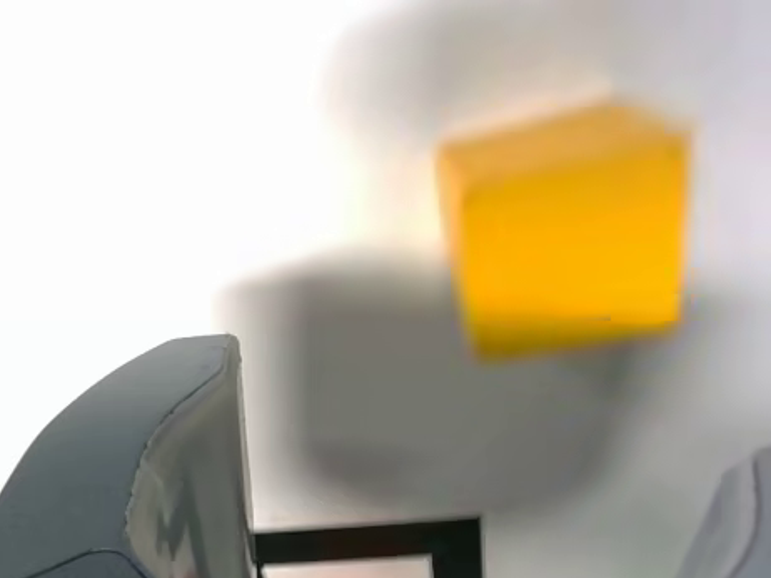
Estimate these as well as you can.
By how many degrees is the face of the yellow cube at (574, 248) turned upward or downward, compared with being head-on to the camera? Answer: 22° downward
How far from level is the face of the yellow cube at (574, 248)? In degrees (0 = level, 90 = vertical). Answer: 2°
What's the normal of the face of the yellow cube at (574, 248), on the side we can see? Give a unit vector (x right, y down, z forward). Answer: (0.03, 0.41, -0.91)
